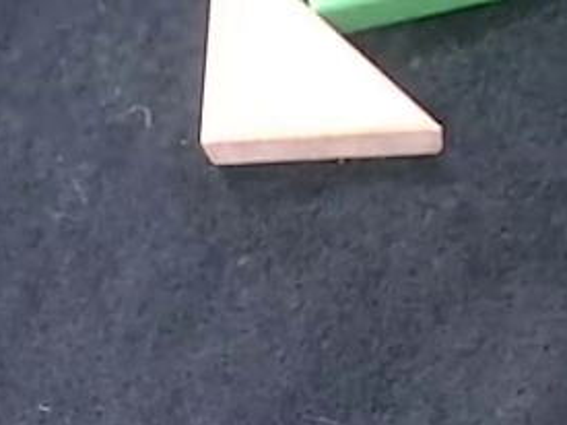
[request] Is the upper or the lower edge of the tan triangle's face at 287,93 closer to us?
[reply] The lower edge
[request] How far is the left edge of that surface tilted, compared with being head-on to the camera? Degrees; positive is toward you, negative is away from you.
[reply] -14
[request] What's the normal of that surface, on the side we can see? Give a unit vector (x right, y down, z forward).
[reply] (-0.23, -0.34, -0.91)
